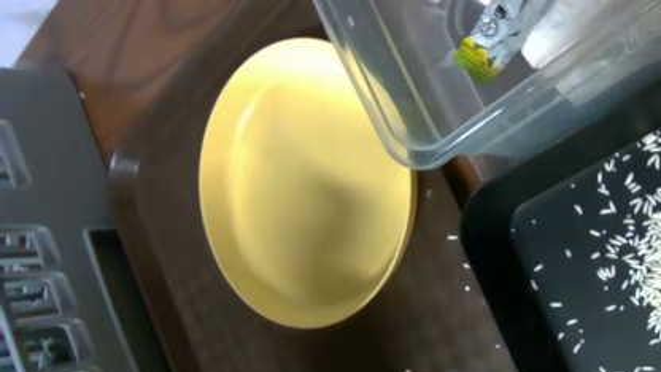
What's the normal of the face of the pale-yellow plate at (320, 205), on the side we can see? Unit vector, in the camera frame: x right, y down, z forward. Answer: (-0.67, -0.04, -0.74)
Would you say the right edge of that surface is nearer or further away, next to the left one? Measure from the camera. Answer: Nearer.
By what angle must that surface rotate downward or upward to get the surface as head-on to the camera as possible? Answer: Turn it 1 degree down.
